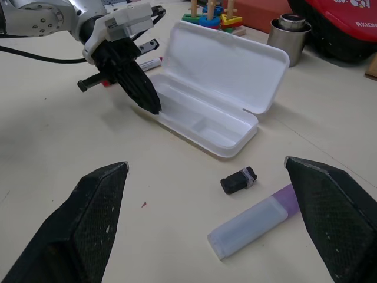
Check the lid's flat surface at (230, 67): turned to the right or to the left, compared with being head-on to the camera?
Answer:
left
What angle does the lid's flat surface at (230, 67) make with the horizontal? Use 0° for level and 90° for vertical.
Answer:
65°
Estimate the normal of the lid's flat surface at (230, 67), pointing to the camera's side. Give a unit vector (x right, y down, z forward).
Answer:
[-0.58, 0.19, -0.79]
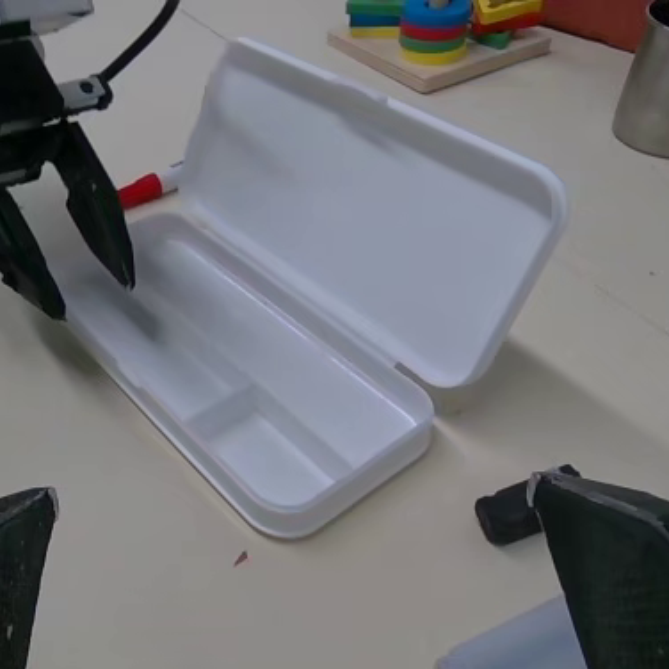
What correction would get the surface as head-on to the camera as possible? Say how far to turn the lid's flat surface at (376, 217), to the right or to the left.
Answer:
turn it right by 37°
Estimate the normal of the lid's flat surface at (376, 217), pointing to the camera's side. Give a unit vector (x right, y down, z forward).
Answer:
[-0.64, 0.08, -0.77]
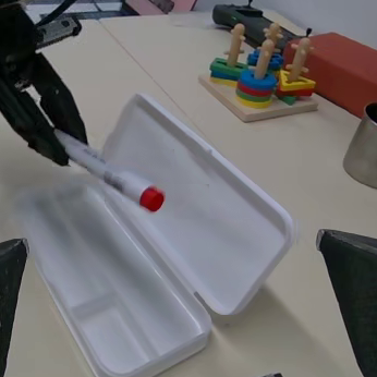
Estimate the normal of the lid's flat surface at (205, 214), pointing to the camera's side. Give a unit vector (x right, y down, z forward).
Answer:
[-0.64, -0.07, -0.76]
